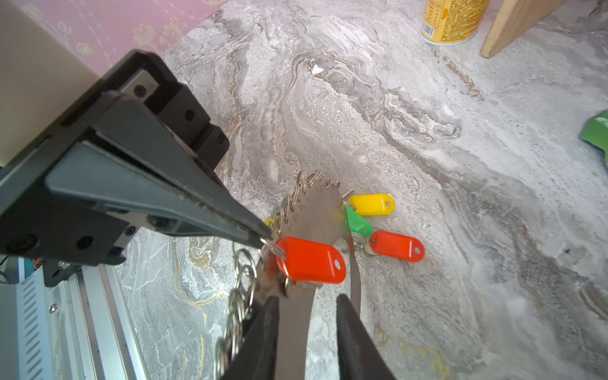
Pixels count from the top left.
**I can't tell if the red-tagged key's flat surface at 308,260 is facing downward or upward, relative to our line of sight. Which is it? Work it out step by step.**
Normal (right, down, forward): x=0.54, y=-0.40, z=-0.74
Result: up

